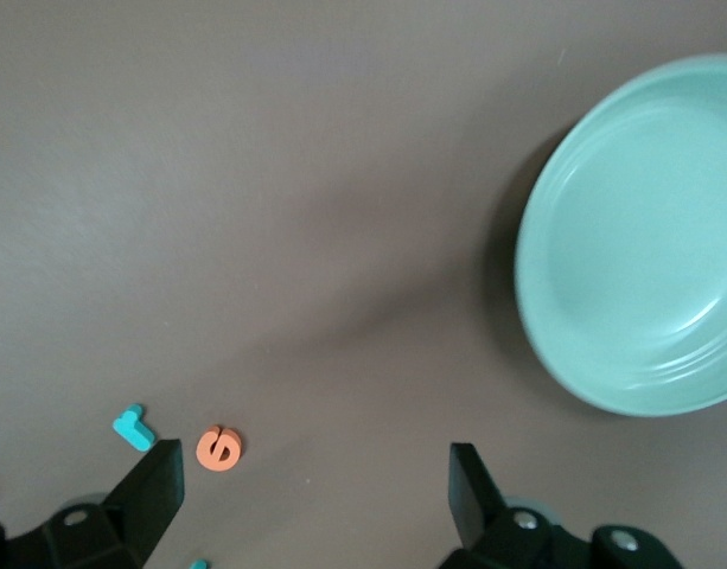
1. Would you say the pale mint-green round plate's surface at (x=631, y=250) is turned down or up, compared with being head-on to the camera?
Down
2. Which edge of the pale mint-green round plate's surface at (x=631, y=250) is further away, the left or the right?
The right edge
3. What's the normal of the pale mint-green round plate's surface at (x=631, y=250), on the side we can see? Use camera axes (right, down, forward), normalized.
[0.13, 0.20, -0.97]
